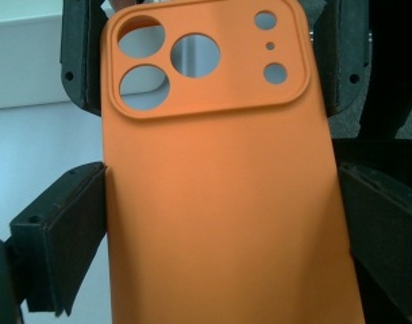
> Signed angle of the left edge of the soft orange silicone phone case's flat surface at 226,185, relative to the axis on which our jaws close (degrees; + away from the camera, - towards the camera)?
2
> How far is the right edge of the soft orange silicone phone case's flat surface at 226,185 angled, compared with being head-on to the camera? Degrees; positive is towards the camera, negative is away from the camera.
-5
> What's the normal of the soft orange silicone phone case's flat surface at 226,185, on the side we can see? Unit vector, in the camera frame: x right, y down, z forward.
[0.02, -0.21, -0.98]
